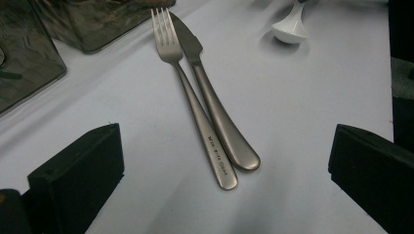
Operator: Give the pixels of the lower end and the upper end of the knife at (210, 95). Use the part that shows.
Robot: (245, 174) and (174, 12)
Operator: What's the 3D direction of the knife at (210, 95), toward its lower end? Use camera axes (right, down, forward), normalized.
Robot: (0.29, 0.76, -0.59)
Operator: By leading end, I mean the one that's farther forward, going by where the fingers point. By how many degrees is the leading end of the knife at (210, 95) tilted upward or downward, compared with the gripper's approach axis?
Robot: Up by 35°
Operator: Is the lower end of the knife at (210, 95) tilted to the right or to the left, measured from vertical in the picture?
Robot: Right
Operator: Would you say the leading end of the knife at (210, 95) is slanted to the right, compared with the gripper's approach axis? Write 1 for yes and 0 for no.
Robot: 0
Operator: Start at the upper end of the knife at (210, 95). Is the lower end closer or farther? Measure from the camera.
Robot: Closer
